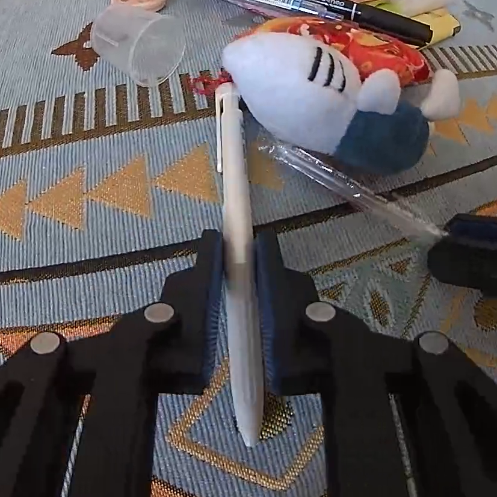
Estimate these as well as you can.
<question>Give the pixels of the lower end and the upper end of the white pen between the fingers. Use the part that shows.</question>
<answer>(252,446) and (227,82)</answer>
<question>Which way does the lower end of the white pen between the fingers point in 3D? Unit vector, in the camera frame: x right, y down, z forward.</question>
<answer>x=0.08, y=0.95, z=-0.29</answer>
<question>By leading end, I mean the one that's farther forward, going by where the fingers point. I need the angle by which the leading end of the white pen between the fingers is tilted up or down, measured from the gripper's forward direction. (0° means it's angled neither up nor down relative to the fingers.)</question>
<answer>41 deg up.</answer>
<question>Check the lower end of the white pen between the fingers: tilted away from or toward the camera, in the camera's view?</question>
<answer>Toward.</answer>
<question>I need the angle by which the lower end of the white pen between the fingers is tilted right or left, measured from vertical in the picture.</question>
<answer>4 deg right.</answer>
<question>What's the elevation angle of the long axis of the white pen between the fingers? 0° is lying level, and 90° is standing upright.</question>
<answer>2 deg.</answer>
